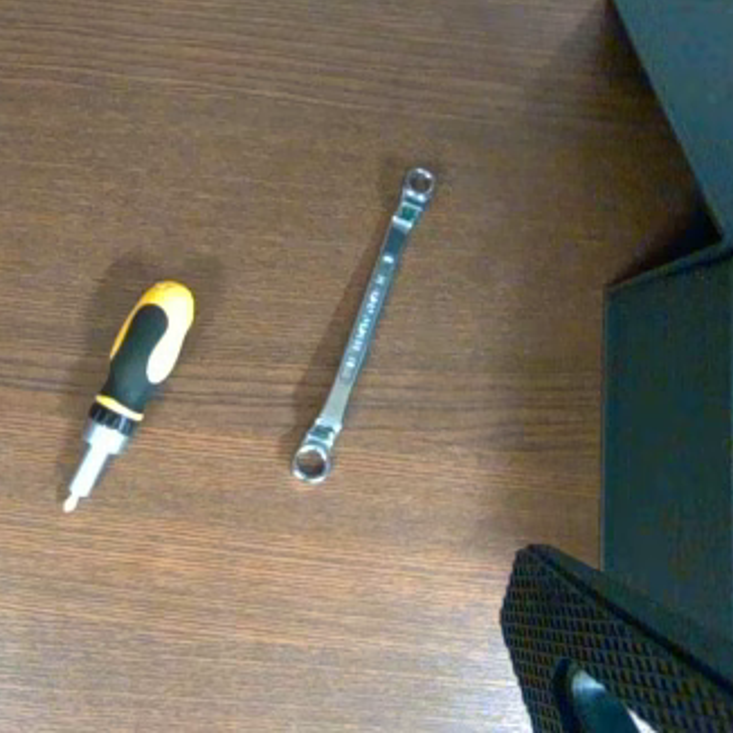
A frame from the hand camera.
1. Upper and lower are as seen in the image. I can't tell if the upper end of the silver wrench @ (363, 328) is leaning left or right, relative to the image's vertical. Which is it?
right
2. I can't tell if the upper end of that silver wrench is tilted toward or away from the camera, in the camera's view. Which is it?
away
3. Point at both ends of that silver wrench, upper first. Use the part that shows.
(423, 168) and (306, 482)
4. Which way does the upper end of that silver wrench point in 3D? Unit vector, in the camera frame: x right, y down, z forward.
x=0.33, y=-0.92, z=0.22
